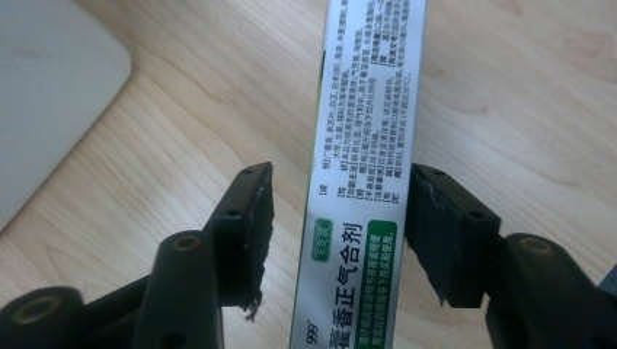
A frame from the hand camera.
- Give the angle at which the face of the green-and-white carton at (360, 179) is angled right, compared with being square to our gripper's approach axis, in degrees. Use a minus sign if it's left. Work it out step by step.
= Normal (right, down, forward): [-0.02, -0.04, -1.00]
Fingers: [-0.01, -0.31, 0.95]
Result: -2
